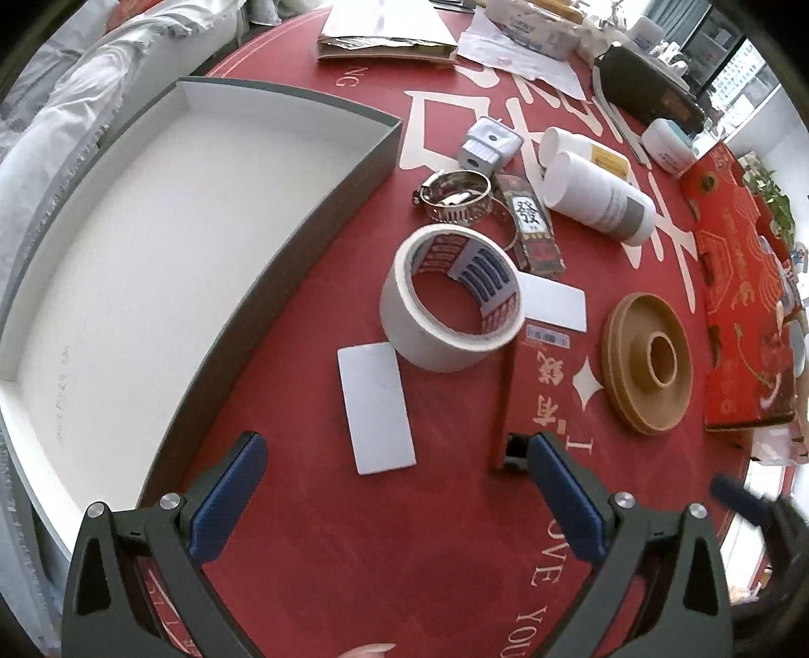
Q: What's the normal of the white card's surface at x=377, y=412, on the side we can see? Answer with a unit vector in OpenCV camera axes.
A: (0.12, -0.29, -0.95)
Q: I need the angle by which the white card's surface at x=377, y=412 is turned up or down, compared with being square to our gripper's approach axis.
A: up by 29 degrees
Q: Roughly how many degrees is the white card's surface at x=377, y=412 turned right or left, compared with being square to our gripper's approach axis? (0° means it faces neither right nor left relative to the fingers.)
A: right by 5 degrees
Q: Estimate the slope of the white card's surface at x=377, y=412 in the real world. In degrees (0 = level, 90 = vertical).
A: 1 degree
